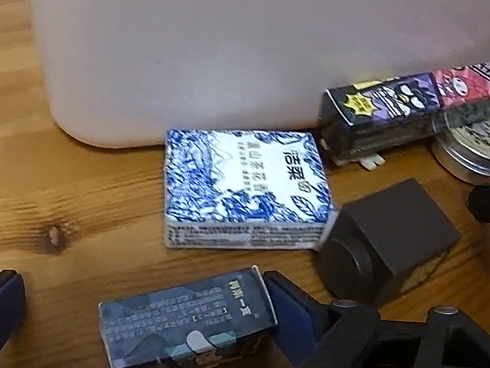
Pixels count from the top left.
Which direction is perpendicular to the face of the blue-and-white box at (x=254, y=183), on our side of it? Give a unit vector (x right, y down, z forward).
x=0.17, y=-0.63, z=-0.76
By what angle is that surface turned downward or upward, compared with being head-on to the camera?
upward by 40 degrees
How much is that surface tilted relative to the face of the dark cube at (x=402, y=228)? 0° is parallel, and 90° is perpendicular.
2 degrees
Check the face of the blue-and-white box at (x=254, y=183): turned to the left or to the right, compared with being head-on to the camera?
to the right
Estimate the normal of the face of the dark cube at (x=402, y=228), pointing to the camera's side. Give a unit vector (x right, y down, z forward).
x=0.19, y=-0.64, z=-0.75
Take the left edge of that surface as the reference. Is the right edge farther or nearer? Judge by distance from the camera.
farther
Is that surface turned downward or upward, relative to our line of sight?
upward
